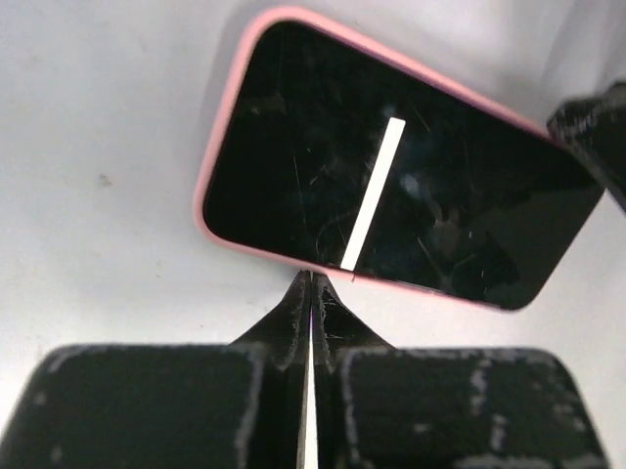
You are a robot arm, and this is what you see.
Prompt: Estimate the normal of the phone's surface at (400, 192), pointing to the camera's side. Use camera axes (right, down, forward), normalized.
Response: (0.24, 0.40, -0.88)

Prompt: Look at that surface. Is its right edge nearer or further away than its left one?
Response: further away

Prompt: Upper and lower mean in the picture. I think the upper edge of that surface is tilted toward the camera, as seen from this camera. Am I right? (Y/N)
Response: Y

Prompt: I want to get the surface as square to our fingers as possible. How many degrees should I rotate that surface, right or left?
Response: turn it 16 deg left

